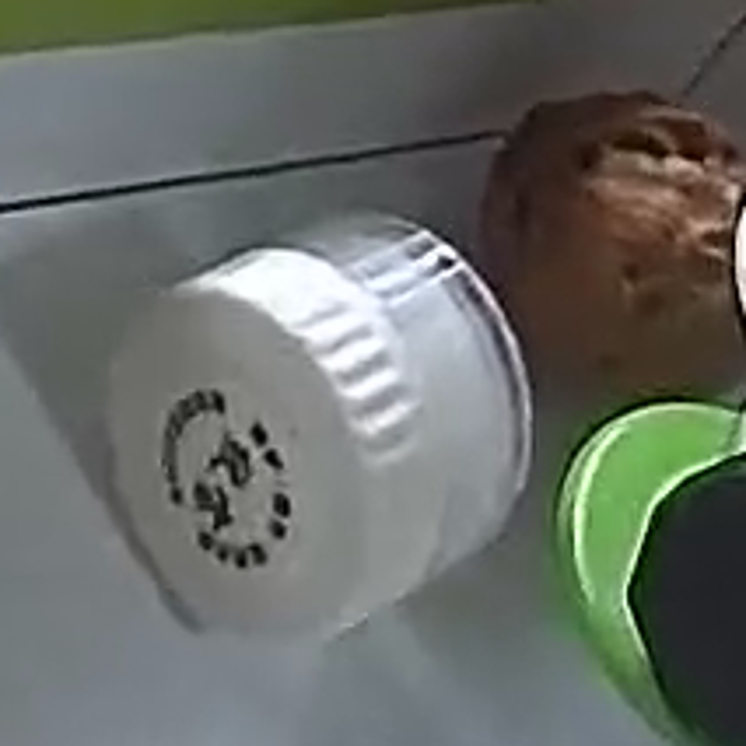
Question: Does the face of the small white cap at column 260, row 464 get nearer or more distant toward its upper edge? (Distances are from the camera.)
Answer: Nearer

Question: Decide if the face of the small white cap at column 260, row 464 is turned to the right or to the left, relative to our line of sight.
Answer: To the left

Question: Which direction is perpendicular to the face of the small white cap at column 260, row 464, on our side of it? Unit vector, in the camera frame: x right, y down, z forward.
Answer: [-0.62, 0.33, -0.72]

